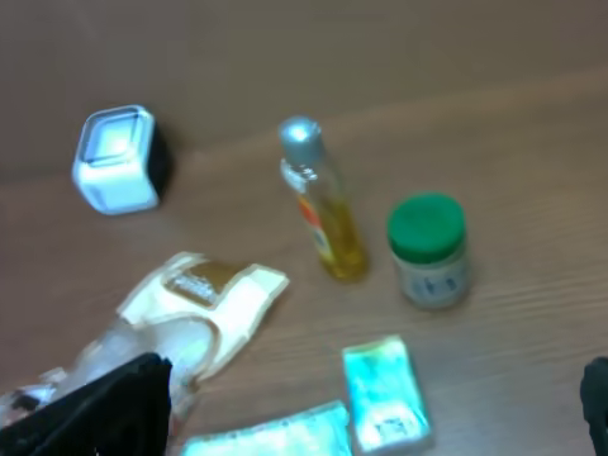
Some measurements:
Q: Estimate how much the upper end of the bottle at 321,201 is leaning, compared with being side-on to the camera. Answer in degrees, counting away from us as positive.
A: -37
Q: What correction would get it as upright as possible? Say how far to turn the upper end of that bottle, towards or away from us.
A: turn it towards us by 5°
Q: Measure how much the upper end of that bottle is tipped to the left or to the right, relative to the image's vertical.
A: left by 20°
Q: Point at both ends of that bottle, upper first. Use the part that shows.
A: 291,118 and 350,282
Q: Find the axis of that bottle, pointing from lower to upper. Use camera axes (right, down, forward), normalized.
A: (-0.30, -0.73, -0.61)
